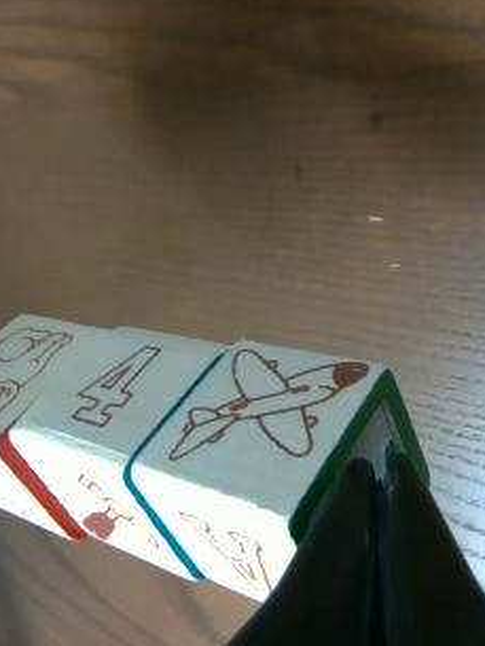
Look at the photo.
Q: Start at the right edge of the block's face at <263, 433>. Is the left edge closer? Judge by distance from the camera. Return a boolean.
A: false
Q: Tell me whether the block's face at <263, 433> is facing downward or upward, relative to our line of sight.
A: upward
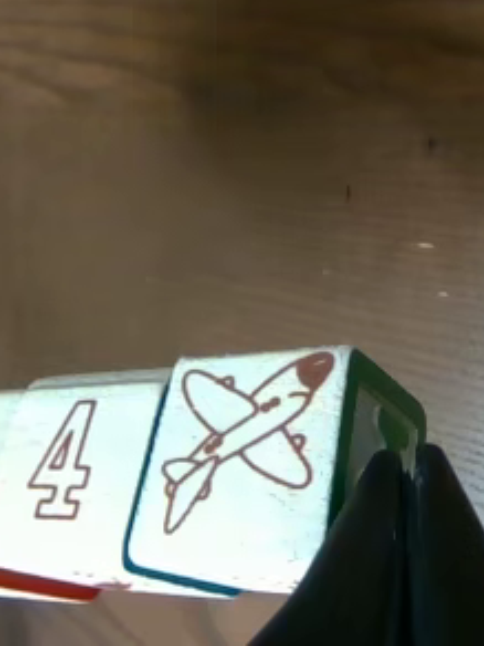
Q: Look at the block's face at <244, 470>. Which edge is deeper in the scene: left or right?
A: the left edge
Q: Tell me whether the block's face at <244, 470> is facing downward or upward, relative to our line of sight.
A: upward
